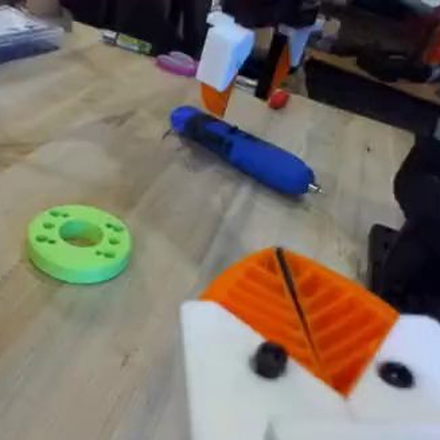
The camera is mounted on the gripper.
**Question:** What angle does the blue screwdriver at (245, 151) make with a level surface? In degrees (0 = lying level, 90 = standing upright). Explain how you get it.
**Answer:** Ends: left (172, 111); right (320, 192)
Axis, right to left (right, down, forward): [-0.76, -0.50, 0.41]
Up: [0.27, -0.80, -0.53]
Result: 2°

